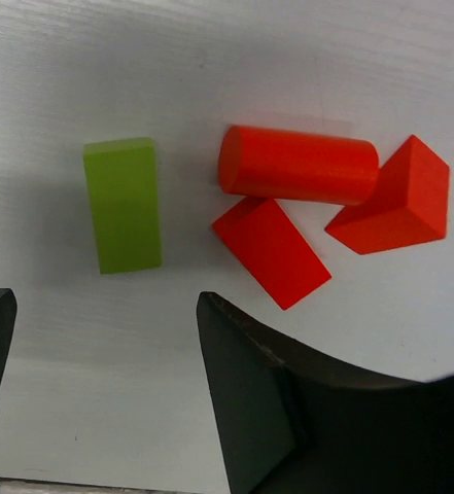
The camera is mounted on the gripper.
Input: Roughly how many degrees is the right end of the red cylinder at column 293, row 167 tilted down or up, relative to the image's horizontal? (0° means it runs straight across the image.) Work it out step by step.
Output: Ends: right column 377, row 178; left column 218, row 157
Result: Down by 7 deg.
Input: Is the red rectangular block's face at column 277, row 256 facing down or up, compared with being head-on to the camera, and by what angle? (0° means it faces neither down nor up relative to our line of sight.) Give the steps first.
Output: Normal (right, down, forward): (0.28, 0.44, -0.85)
Result: Down by 30 deg.
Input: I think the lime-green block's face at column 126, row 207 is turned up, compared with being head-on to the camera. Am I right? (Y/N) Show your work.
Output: Normal (right, down, forward): (0.29, 0.50, -0.81)
Result: N
